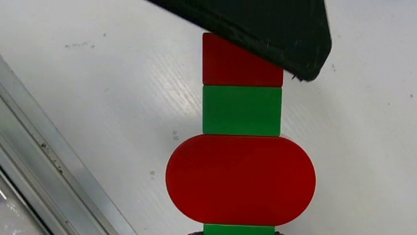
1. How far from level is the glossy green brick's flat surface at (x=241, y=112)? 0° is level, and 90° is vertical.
18°
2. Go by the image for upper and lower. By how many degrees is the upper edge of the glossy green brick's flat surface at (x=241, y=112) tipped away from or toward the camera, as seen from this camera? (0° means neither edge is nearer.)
toward by 1°
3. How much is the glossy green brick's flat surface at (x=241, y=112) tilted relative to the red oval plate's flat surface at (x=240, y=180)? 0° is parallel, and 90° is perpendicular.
0°
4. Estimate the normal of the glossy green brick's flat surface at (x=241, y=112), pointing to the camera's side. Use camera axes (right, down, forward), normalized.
(-0.16, 0.03, -0.99)
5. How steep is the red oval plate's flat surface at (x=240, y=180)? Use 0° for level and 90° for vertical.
18°
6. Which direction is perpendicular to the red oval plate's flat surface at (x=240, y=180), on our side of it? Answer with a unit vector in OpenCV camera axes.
(-0.16, 0.03, -0.99)
